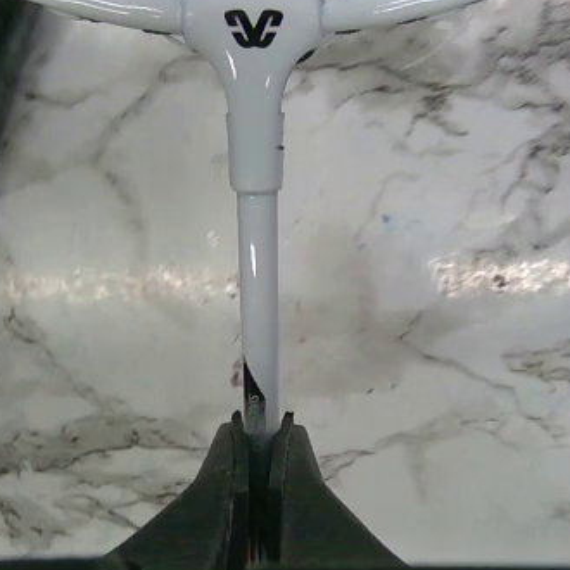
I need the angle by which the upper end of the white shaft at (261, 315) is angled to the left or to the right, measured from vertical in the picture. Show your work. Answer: Ends: upper (257, 194); lower (265, 434)
Result: 2° left
